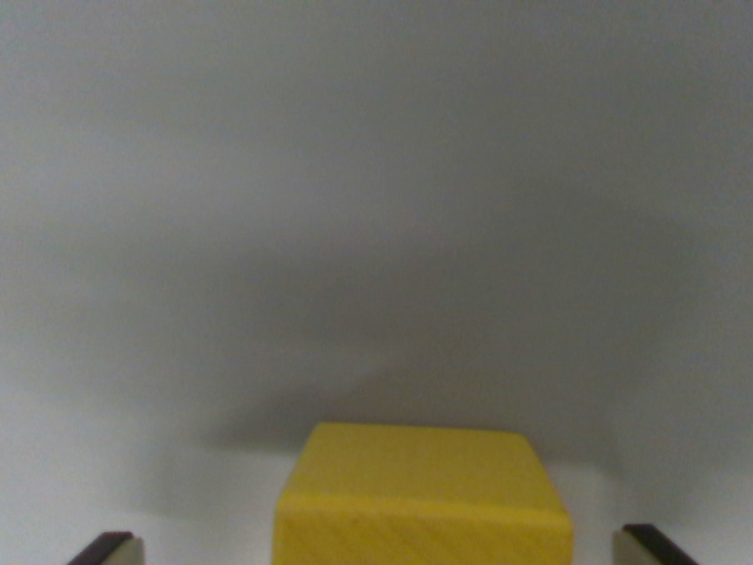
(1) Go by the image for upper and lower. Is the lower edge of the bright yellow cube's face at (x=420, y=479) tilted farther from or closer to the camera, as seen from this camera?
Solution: Closer
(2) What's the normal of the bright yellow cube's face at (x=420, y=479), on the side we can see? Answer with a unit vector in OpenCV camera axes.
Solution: (0.05, -0.99, -0.10)
